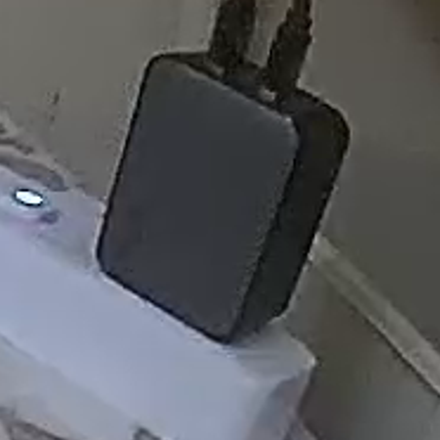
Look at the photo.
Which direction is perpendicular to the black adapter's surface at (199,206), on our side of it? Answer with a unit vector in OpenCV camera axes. (-0.31, 0.23, -0.92)
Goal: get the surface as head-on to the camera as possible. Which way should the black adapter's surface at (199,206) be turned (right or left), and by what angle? Turn it 19 deg right.
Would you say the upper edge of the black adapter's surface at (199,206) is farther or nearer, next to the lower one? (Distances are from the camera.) Nearer.
